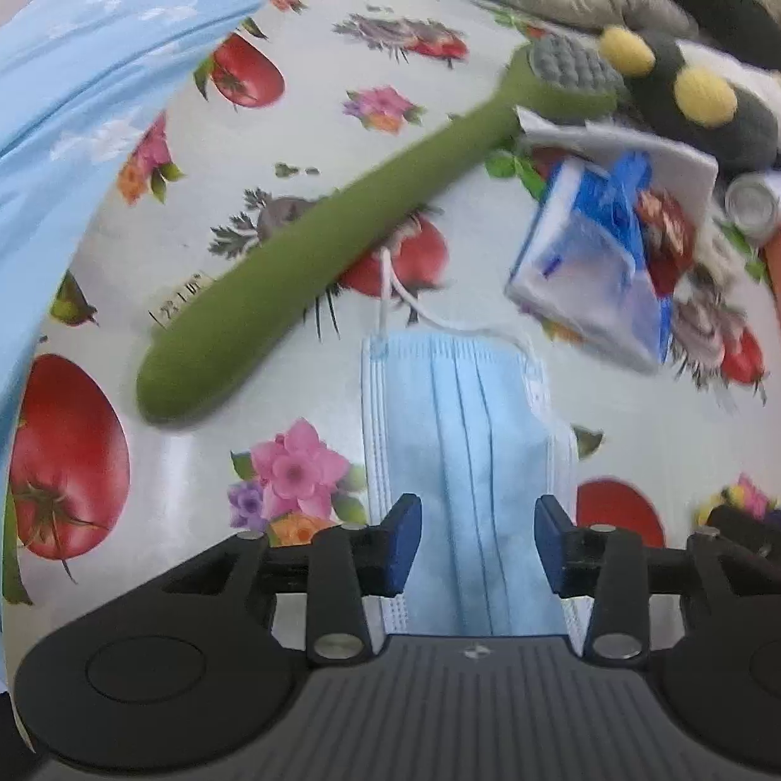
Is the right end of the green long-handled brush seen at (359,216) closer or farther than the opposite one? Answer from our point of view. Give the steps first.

Ends: right (603,53); left (152,424)
Axis, left to right (right, down, forward): x=0.57, y=-0.72, z=0.39
Result: Farther.

